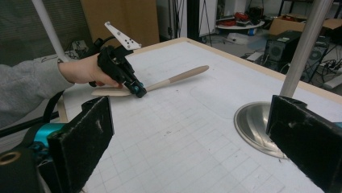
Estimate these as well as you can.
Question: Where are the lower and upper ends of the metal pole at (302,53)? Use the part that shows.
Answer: (285,96) and (324,0)

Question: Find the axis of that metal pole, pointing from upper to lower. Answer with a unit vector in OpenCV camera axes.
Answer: (0.04, 0.83, 0.56)

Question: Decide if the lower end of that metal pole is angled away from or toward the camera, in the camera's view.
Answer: away

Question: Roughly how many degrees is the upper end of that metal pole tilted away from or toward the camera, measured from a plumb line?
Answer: 2° away

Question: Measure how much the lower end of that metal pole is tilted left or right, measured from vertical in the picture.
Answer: 22° left

